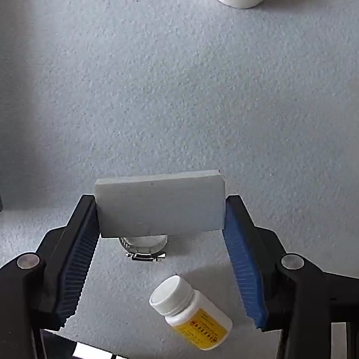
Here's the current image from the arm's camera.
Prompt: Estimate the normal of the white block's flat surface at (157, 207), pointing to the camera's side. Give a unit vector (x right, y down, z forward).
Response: [0.02, 0.28, -0.96]

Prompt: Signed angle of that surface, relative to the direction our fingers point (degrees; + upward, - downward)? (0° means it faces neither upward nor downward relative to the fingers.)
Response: 9

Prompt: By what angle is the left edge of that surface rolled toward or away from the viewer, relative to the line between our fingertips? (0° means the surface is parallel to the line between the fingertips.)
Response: Away from the viewer by 2°.

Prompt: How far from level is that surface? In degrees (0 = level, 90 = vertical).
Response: 6°.

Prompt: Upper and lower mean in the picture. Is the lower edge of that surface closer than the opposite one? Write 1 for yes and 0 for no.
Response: 0

